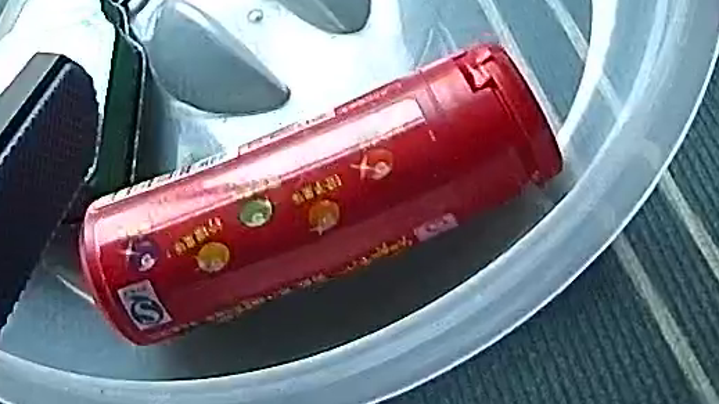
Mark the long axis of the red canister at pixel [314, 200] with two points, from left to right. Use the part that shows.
[88, 286] and [536, 98]
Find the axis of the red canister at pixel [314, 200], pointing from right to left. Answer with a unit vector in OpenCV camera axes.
(-0.91, 0.42, 0.05)
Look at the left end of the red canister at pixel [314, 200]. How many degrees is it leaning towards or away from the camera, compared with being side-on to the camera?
6° away.
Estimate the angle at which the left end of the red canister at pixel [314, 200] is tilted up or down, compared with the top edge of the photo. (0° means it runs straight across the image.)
23° down.
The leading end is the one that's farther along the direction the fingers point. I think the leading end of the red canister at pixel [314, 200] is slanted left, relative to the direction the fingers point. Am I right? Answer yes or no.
No.
